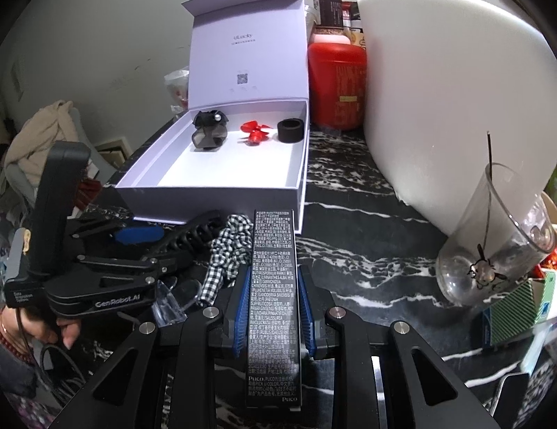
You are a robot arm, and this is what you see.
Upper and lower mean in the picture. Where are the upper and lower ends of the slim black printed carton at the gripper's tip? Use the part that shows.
(274, 210) and (271, 409)
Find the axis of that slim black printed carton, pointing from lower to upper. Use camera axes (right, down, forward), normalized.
x=0.00, y=-0.77, z=0.64
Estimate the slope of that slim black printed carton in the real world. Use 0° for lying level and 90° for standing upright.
1°
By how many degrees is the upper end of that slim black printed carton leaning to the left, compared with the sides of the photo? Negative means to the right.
-1
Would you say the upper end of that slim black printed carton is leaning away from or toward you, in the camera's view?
Away
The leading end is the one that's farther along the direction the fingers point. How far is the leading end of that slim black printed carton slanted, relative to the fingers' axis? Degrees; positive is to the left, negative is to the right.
-1
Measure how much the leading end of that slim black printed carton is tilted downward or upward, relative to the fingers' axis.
35° up
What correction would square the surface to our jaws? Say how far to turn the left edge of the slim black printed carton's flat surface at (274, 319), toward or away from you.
0°
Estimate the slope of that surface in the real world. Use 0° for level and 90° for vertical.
6°
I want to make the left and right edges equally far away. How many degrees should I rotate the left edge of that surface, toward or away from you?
0°
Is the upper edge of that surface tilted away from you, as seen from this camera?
Yes
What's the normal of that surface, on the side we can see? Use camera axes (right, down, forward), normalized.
x=0.02, y=-0.64, z=-0.77
